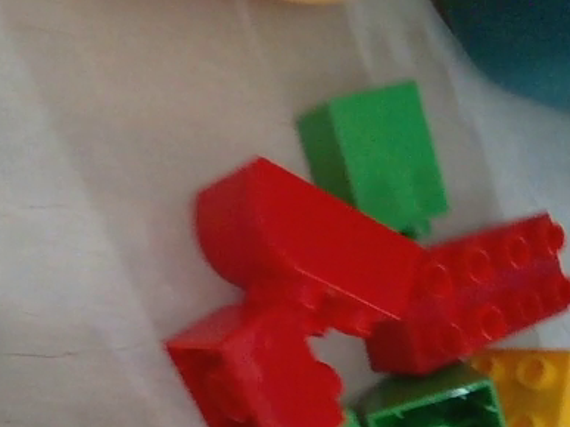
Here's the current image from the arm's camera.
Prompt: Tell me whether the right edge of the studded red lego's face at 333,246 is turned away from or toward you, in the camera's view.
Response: away

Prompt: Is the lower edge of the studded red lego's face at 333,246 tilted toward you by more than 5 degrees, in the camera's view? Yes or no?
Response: yes

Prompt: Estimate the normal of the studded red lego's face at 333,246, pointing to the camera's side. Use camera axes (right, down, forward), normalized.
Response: (0.54, -0.25, -0.81)

